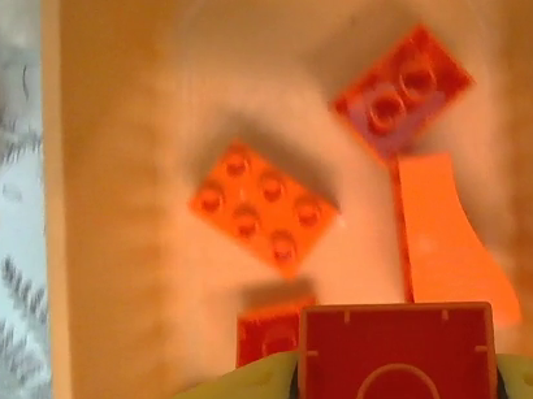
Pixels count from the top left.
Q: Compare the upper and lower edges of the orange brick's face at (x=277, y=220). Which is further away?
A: The lower edge.
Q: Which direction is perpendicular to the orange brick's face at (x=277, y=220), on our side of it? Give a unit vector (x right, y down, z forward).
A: (-0.15, 0.12, -0.98)
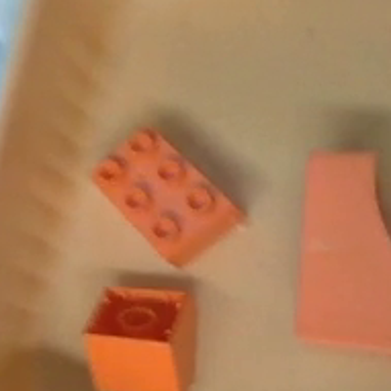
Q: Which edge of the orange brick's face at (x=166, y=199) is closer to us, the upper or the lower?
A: The lower edge.
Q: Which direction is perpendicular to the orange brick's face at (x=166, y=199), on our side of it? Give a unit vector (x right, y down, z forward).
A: (-0.26, -0.22, -0.94)
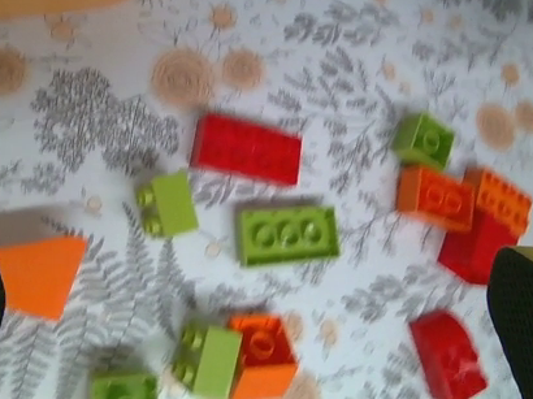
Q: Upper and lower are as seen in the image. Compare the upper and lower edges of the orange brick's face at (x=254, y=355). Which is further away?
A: The upper edge.
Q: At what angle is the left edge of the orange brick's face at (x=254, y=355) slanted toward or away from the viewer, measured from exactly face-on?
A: 22° toward the viewer.
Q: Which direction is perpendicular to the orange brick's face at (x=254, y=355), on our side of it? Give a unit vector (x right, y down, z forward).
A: (0.32, -0.75, -0.58)
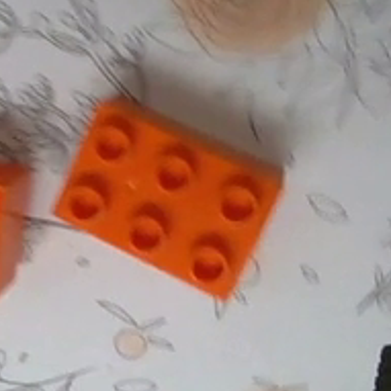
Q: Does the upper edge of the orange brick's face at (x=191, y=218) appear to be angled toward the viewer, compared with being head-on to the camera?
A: Yes.
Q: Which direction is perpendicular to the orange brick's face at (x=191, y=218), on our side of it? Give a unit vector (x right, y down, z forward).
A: (-0.12, 0.20, -0.97)
